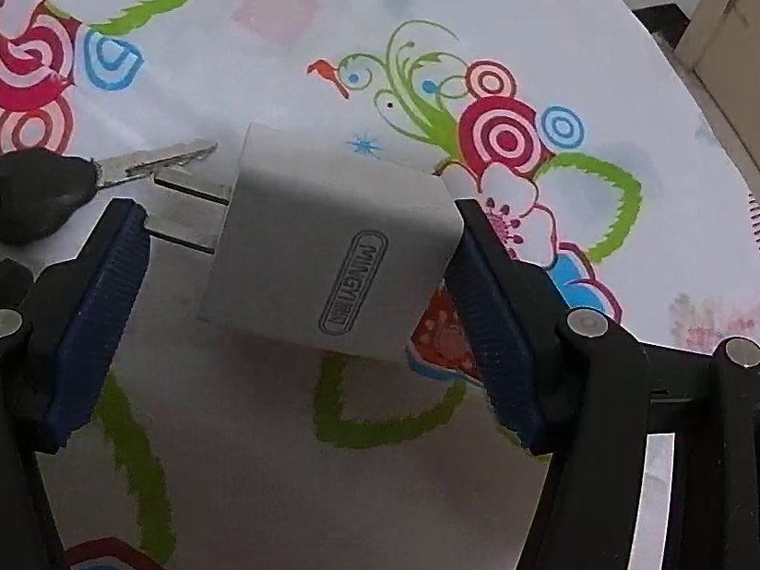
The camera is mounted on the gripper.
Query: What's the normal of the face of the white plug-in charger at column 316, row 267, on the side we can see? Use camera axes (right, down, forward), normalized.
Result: [0.12, 0.54, -0.83]
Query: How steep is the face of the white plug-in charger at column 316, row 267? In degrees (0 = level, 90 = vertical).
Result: 51°
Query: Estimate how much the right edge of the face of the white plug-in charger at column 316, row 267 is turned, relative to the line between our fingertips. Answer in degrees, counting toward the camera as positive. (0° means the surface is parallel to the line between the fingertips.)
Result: 1
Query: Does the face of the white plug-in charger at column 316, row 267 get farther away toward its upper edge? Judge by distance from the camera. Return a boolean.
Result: False
